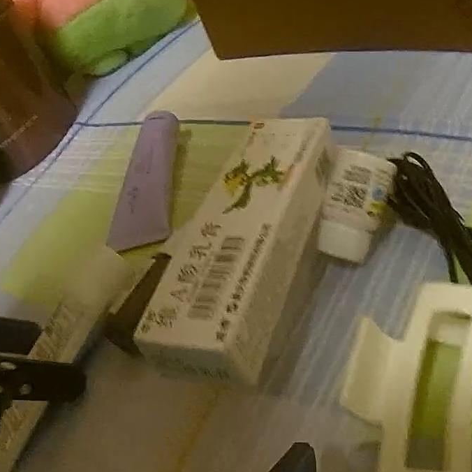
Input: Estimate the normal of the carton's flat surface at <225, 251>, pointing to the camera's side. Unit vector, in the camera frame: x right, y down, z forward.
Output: (-0.32, -0.69, -0.65)
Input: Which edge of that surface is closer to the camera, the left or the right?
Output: the right edge
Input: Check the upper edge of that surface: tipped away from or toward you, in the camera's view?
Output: away from me
